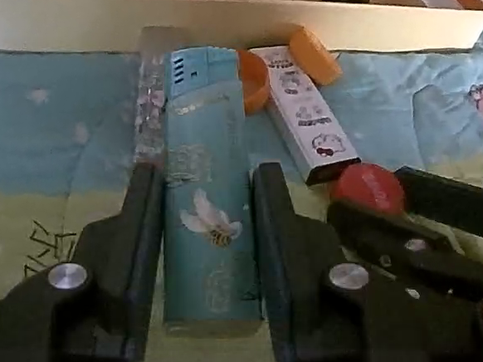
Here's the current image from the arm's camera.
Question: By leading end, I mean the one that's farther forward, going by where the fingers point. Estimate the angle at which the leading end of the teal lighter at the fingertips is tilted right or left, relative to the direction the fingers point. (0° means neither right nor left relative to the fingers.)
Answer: Left by 4°.

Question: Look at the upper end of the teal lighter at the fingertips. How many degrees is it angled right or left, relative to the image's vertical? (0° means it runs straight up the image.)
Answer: Left by 4°.

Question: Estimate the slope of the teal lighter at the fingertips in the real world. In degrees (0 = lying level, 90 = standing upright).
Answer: 9°.

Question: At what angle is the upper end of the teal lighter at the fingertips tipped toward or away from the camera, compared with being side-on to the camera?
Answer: Away from the camera by 27°.

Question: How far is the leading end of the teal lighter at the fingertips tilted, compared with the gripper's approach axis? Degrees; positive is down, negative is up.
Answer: -33

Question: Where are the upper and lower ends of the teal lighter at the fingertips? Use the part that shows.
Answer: (197, 48) and (218, 335)

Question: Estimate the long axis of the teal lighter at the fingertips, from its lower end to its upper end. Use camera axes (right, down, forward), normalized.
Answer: (-0.10, -0.89, 0.44)

